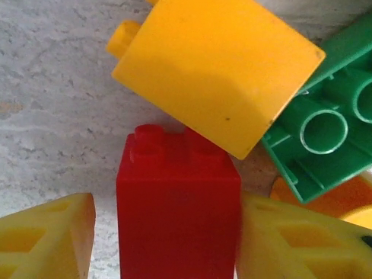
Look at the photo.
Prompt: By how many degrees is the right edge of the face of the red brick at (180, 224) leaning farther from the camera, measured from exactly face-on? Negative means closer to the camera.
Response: 7

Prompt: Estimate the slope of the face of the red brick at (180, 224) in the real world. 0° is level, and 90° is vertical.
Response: 2°

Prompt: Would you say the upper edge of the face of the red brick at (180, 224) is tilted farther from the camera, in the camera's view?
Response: no

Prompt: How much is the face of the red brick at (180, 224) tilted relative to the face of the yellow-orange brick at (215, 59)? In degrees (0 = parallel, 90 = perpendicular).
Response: 2°

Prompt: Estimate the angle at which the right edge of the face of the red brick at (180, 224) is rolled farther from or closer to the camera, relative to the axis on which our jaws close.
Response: farther by 2°

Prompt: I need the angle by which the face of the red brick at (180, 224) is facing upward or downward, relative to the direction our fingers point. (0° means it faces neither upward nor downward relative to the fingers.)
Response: up by 12°

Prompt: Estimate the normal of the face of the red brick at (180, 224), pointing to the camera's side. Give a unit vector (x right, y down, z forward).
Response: (0.12, 0.37, -0.92)

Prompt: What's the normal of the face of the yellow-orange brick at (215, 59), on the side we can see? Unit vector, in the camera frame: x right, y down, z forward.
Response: (0.08, 0.38, -0.92)

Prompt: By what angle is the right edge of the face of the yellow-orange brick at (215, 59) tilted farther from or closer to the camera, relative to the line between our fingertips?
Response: 0°

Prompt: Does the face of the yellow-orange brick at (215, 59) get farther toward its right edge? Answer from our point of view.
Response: yes

